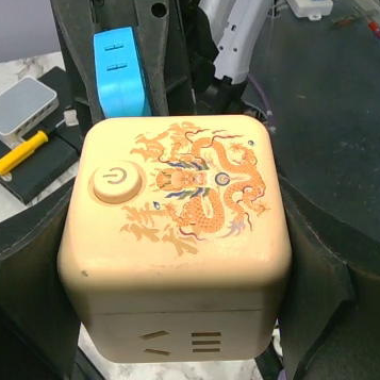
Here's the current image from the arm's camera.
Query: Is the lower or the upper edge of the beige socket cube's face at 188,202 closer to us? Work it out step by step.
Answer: Normal (right, down, forward): (-0.02, -0.61, -0.79)
Result: Lower.
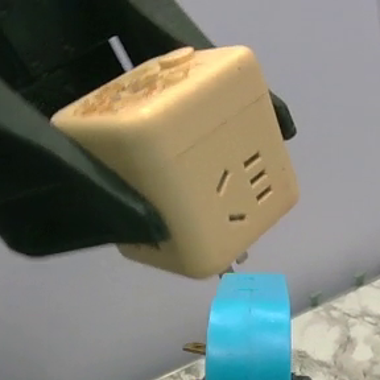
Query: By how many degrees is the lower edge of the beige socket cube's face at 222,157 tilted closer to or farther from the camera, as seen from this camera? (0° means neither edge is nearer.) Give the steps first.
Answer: Normal (right, down, forward): (0.60, 0.09, -0.80)
Result: 4° farther.
